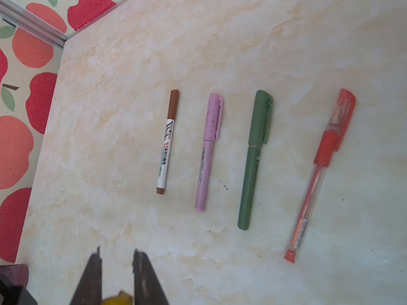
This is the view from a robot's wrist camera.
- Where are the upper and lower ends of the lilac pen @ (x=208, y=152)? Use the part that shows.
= (x=217, y=93) and (x=198, y=211)
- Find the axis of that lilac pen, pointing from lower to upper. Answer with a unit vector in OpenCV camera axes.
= [0.18, -0.98, 0.12]
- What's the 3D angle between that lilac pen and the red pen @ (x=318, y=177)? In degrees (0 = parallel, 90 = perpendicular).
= 12°
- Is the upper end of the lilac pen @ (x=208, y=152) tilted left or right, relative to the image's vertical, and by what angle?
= 9° right
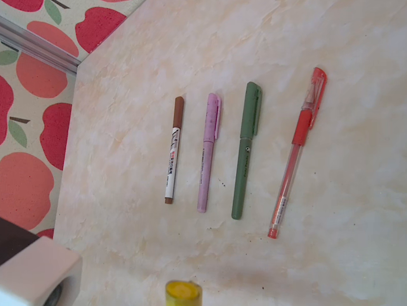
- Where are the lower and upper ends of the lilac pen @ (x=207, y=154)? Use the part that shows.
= (x=200, y=212) and (x=215, y=93)
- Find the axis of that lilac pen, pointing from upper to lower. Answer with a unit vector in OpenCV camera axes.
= [-0.13, 0.97, -0.23]
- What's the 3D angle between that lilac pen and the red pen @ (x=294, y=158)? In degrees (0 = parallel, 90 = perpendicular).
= 11°
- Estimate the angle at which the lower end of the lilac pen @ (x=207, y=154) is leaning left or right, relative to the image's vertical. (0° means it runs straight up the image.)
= 7° left
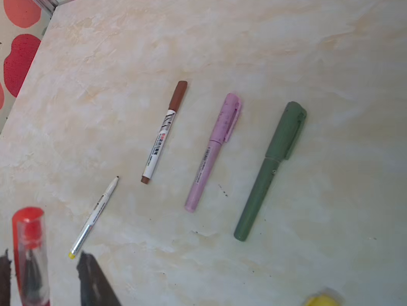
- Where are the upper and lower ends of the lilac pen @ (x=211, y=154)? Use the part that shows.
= (x=237, y=94) and (x=187, y=211)
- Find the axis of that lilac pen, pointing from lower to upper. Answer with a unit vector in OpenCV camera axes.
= [0.37, -0.90, 0.21]
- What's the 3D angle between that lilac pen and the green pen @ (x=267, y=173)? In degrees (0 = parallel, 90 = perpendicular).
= 2°
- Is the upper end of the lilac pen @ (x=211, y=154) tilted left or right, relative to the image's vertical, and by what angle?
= 23° right
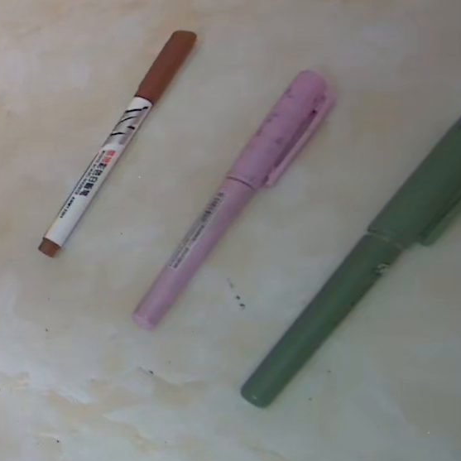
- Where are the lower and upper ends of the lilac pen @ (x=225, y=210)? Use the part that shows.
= (x=138, y=324) and (x=327, y=76)
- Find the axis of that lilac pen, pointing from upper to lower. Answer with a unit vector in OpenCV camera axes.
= [-0.52, 0.83, -0.20]
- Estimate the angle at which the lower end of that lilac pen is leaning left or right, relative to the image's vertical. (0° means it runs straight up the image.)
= 37° left
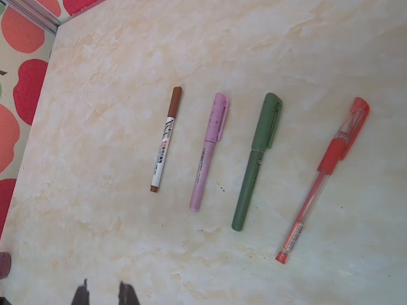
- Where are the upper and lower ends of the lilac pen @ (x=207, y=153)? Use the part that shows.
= (x=223, y=93) and (x=192, y=211)
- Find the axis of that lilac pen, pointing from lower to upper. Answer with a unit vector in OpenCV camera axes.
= [0.25, -0.95, 0.17]
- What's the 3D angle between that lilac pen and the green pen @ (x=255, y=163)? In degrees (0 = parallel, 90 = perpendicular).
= 2°
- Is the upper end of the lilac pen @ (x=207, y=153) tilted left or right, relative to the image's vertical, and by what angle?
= 15° right
